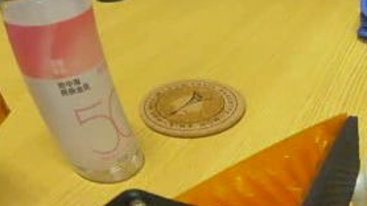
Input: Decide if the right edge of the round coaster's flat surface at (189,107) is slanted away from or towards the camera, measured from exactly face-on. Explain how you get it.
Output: Normal (right, down, forward): [-0.17, -0.81, -0.55]
Result: Towards.
